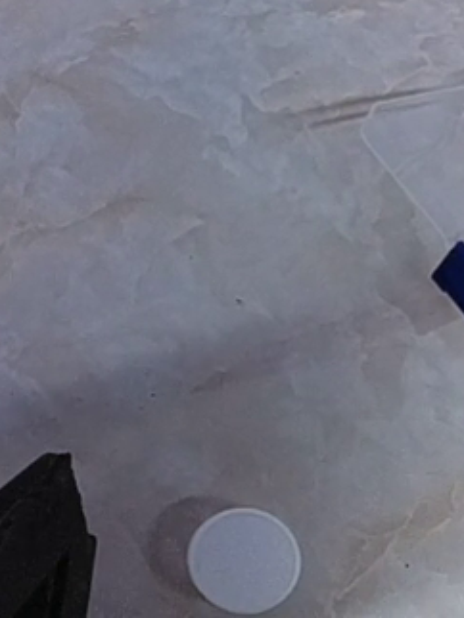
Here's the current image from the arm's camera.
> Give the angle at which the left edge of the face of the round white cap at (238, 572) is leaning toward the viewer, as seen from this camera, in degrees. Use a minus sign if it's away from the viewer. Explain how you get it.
Normal (right, down, forward): x=0.07, y=-0.56, z=-0.83
Result: 4
